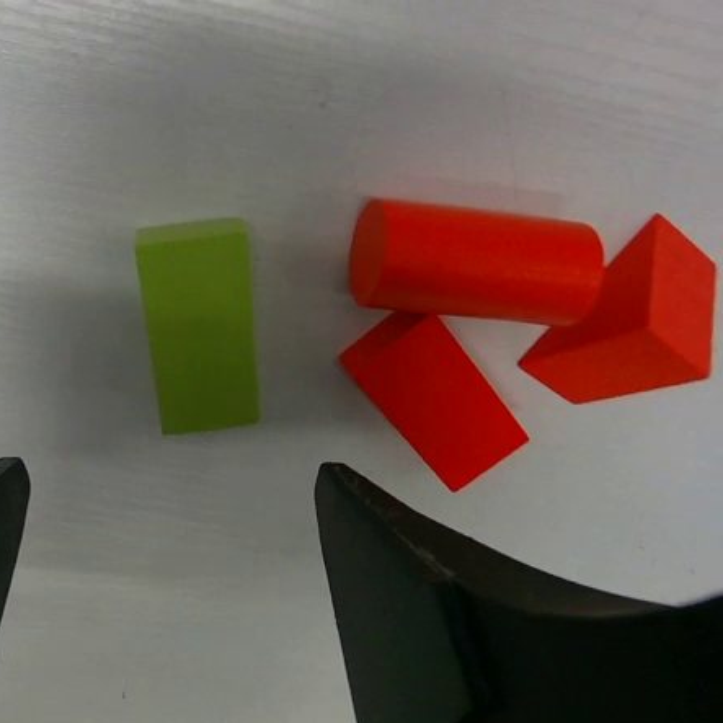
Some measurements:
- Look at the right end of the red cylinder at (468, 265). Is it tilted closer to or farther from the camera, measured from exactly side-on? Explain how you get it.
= Ends: right (600, 282); left (350, 250)
Axis, left to right (right, down, forward): [0.93, 0.11, 0.34]
Result: farther from the camera
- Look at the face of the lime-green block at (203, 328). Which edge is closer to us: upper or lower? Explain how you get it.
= Normal (right, down, forward): [0.29, 0.46, -0.84]
Result: the upper edge
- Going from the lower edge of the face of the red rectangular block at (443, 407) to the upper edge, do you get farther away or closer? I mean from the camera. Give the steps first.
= Normal (right, down, forward): [0.28, 0.40, -0.87]
Result: closer
